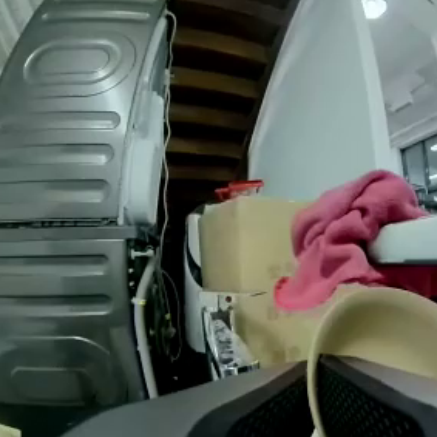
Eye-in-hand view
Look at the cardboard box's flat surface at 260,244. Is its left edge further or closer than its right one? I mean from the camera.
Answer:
Closer.
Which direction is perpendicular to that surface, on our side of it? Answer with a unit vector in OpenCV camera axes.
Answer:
x=0.10, y=-0.08, z=-0.99
